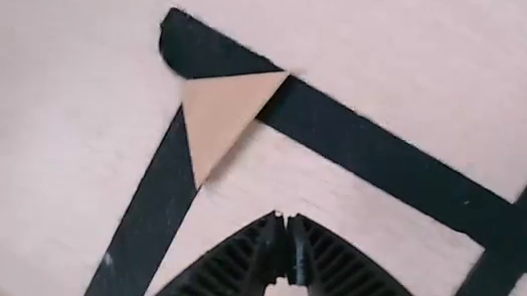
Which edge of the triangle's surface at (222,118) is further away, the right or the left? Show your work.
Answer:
Normal (right, down, forward): (-0.07, 0.13, -0.99)
Result: Left.
